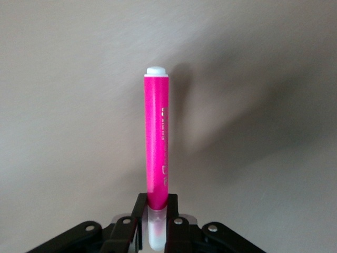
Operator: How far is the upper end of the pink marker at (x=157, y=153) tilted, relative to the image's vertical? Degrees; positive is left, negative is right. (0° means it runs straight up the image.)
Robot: 0
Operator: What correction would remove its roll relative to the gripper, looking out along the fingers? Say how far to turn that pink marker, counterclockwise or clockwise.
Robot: Turn it counterclockwise by 2°
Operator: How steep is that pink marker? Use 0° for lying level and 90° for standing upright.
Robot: 7°
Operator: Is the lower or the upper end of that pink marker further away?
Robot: Lower
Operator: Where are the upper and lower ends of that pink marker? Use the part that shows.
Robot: (x=157, y=66) and (x=158, y=250)
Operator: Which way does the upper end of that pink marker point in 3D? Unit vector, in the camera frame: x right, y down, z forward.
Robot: (0.01, -0.98, -0.21)
